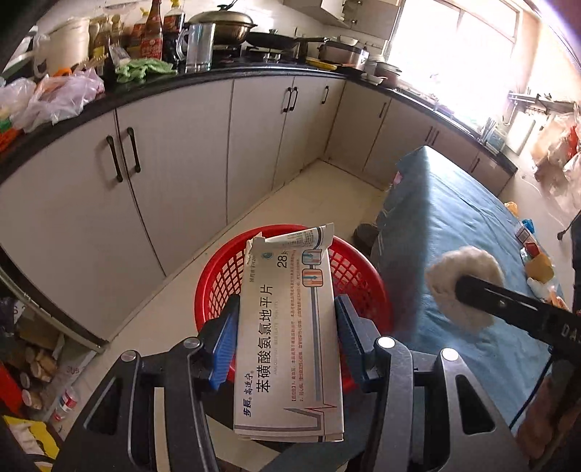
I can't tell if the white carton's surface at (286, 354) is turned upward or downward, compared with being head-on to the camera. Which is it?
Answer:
Upward.
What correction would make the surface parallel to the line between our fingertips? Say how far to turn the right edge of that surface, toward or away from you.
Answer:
Turn it toward me by 1 degree.
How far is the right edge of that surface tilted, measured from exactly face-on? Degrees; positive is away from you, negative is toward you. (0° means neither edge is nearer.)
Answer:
1
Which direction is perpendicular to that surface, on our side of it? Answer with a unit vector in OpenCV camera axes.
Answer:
(0.03, -0.69, -0.72)
